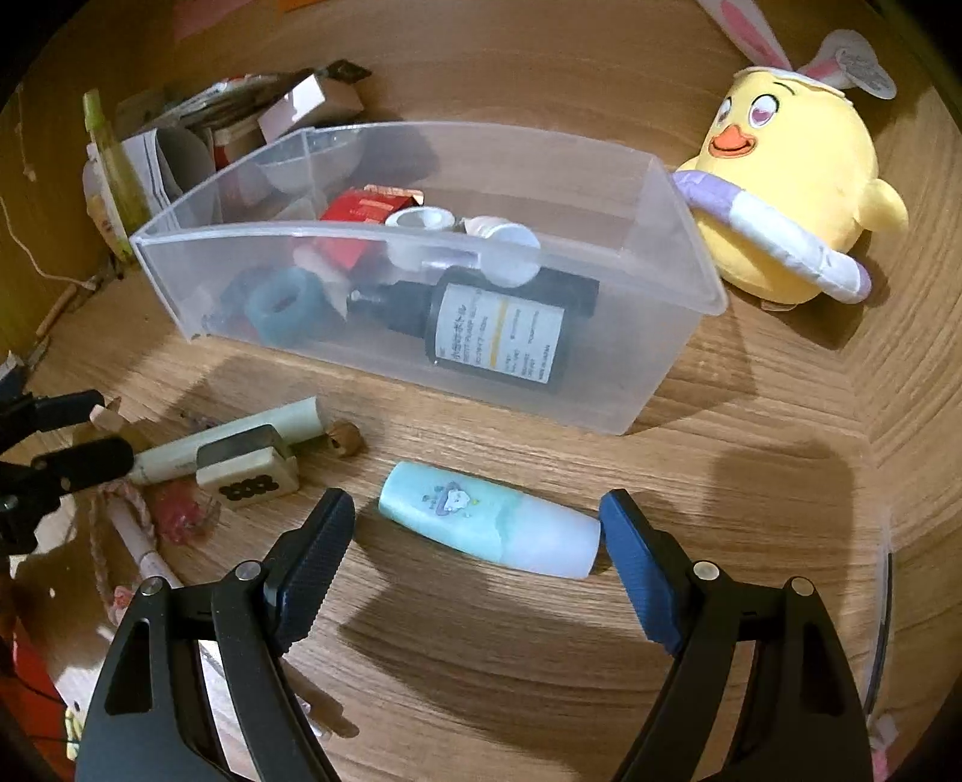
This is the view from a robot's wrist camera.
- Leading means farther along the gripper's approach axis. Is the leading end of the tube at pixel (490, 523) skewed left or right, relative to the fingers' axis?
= left
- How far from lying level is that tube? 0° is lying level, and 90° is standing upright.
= 2°
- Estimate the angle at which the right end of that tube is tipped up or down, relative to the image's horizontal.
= down by 17°
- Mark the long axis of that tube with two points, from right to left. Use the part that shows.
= (599, 553) and (382, 486)
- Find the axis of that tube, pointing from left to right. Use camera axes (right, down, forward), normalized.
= (0.95, 0.25, -0.21)
